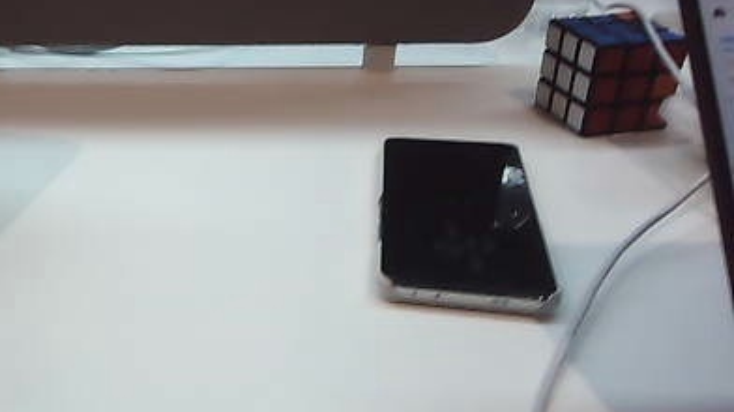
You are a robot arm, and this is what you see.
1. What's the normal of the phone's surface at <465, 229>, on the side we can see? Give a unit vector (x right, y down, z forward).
[0.07, -0.87, -0.48]
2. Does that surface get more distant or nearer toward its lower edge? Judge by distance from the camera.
Nearer
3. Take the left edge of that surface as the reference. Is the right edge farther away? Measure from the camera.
Yes
